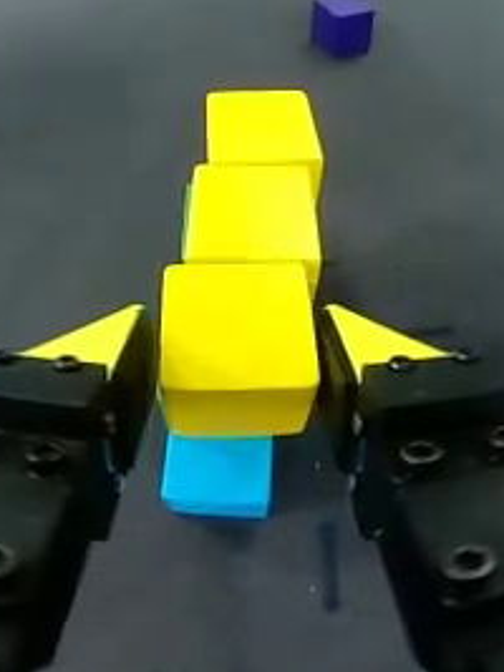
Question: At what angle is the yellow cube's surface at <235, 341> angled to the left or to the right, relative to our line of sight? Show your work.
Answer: Normal (right, down, forward): [-0.04, -0.46, -0.89]
Result: 4° left.

